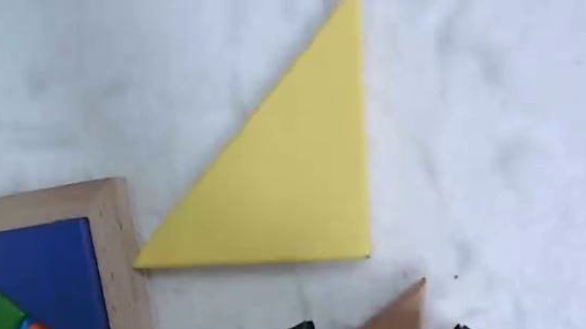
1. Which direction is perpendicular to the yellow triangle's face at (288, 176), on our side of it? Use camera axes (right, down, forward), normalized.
(-0.20, -0.04, -0.98)
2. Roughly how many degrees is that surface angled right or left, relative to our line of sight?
Left by 12°.
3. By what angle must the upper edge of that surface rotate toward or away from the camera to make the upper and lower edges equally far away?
Turn it toward the camera by 1°.
